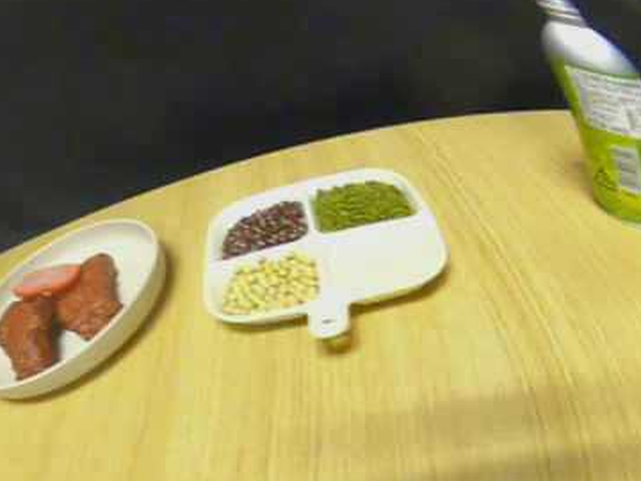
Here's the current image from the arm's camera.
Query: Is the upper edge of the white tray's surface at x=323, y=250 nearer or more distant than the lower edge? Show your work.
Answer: Normal (right, down, forward): [-0.34, -0.77, -0.55]
Result: More distant.
